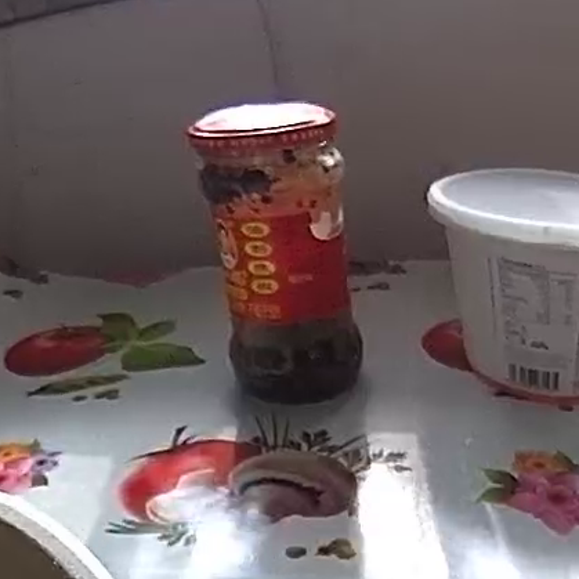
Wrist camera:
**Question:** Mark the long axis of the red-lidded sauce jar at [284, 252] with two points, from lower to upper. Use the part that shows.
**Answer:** [299, 404] and [264, 103]

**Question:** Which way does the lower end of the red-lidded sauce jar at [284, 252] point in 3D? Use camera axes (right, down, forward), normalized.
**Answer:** [0.08, 0.93, 0.36]

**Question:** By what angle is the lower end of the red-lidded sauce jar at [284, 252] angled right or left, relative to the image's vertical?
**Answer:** Right by 7 degrees

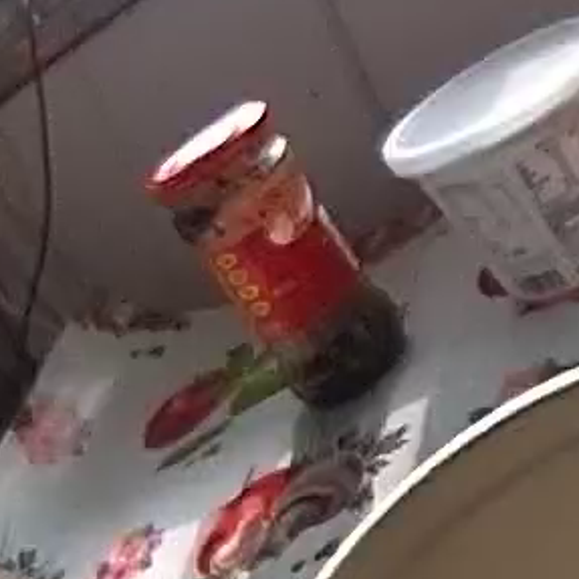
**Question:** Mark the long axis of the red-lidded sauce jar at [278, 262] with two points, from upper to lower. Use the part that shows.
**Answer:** [197, 132] and [364, 389]

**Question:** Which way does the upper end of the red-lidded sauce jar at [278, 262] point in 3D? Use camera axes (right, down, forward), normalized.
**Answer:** [-0.56, -0.78, -0.28]

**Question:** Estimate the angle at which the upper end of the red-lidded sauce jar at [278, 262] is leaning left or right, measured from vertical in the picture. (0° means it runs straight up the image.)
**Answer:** Left by 33 degrees

